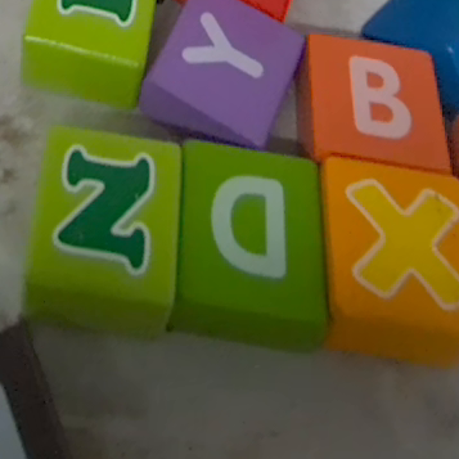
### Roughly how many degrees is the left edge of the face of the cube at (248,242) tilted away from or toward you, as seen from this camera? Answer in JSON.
{"direction": "toward", "degrees": 13}

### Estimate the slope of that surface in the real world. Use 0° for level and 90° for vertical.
1 deg

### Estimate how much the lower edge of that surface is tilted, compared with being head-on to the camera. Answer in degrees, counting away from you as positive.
-23

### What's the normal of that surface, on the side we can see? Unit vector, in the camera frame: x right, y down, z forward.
x=0.19, y=-0.39, z=-0.90

